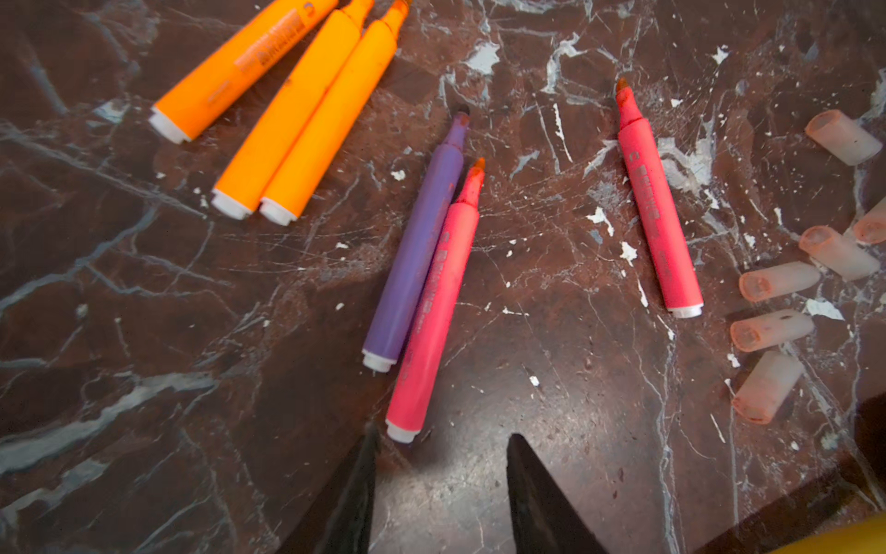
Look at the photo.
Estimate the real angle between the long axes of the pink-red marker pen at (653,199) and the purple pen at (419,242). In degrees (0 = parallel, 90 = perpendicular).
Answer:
32°
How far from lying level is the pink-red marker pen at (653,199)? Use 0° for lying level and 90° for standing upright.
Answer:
0°
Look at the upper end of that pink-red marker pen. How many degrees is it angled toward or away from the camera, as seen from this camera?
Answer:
8° away
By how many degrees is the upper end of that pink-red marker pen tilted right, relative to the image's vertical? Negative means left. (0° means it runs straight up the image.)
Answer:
-16
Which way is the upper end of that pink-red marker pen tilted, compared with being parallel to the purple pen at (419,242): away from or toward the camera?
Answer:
toward
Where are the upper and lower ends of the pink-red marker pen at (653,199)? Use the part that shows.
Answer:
(620,79) and (686,318)
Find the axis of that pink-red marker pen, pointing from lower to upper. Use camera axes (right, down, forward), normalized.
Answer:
[-0.23, -0.97, 0.08]
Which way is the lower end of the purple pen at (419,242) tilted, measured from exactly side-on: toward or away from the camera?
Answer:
toward
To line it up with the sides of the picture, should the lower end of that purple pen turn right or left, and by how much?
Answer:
turn it 19° right
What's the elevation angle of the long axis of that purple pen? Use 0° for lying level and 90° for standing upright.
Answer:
0°
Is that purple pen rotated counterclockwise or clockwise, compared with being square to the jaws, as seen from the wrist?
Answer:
clockwise
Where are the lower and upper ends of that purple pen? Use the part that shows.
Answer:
(375,371) and (466,106)
